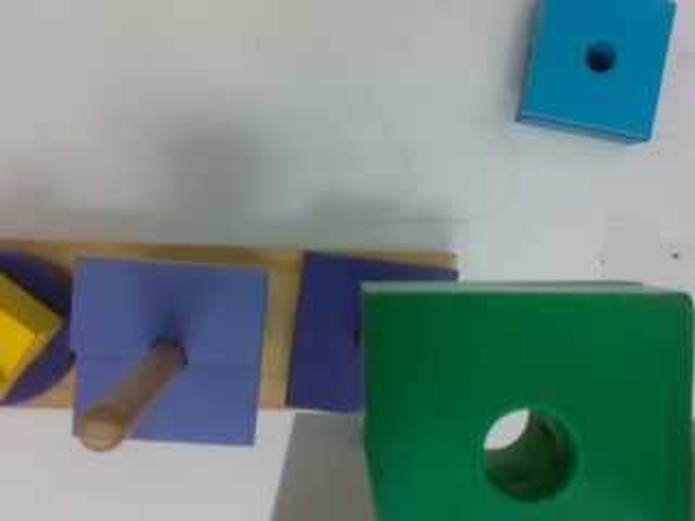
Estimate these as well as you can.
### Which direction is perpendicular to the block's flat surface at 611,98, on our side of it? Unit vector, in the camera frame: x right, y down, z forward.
x=0.04, y=0.09, z=-0.99

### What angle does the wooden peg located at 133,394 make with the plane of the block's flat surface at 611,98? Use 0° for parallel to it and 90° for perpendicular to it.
89°

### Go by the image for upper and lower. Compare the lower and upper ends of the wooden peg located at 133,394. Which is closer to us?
the lower end

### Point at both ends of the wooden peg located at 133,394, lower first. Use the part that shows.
86,446 and 178,345

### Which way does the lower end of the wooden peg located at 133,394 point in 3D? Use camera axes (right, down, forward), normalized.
x=0.05, y=0.09, z=-0.99

